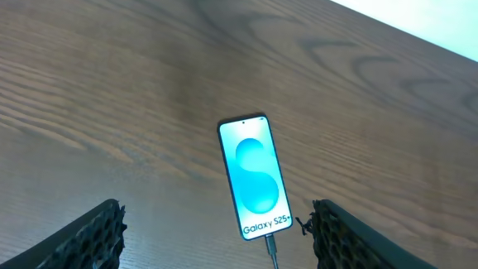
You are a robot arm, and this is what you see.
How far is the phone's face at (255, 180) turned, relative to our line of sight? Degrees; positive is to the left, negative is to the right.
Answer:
-20
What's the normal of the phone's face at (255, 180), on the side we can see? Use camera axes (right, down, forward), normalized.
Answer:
[0.29, -0.13, -0.95]
